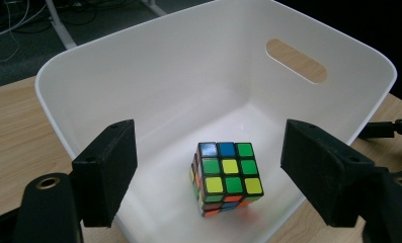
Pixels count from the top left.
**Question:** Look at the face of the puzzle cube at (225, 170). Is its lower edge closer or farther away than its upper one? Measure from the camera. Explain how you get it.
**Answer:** Normal (right, down, forward): [0.15, -0.59, -0.79]
Result: closer

